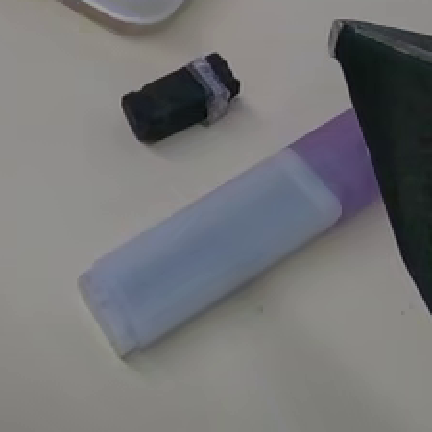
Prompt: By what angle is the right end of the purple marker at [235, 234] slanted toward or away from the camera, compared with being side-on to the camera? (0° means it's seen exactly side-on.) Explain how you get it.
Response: Ends: right [377, 145]; left [96, 320]
Axis, left to right (right, down, forward): [0.80, -0.50, 0.32]
Result: 20° away

